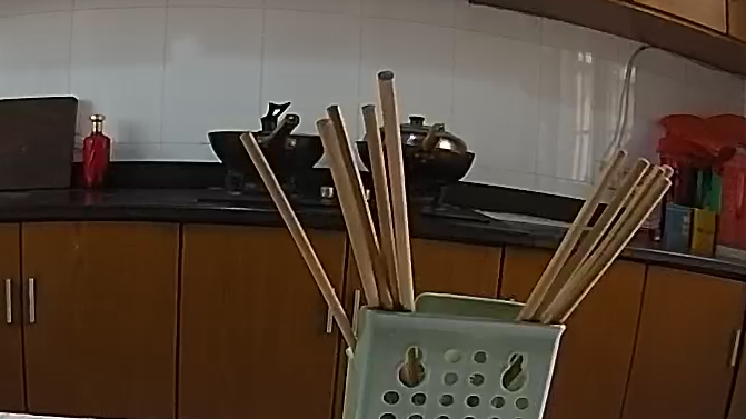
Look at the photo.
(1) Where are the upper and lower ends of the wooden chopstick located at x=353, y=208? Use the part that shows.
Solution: x=325, y=108 and x=378, y=308
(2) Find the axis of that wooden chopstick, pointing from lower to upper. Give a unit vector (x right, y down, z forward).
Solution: (-0.20, -0.88, -0.44)
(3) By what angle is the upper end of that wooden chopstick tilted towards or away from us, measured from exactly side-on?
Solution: 26° towards
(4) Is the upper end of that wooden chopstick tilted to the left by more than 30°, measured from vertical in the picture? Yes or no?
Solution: no
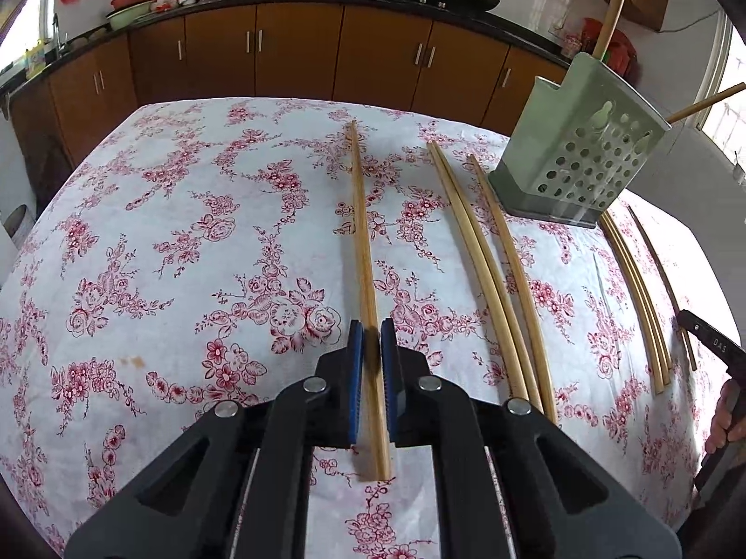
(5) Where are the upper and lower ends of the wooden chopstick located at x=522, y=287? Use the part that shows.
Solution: x=471, y=154 and x=551, y=425
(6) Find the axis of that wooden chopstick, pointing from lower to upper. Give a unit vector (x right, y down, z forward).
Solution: (0.02, -0.83, 0.56)
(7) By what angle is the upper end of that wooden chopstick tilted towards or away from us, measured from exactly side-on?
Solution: 35° away
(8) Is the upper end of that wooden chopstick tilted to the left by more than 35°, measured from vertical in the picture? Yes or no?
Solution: no
